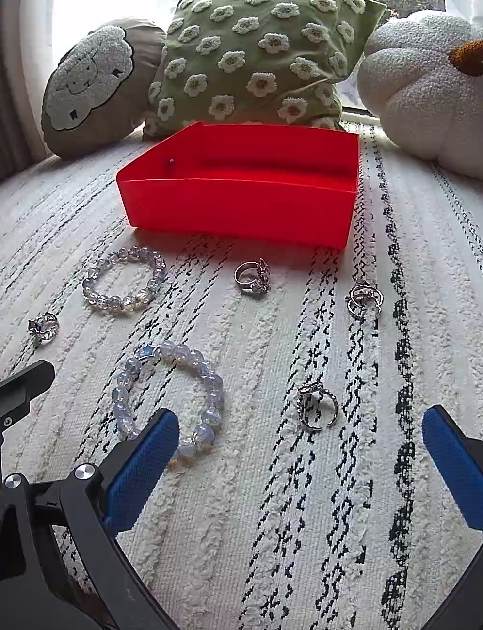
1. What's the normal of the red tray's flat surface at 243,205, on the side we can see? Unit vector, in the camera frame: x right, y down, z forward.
x=-0.28, y=0.76, z=-0.58
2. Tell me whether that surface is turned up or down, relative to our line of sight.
down
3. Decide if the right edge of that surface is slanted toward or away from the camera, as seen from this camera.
toward
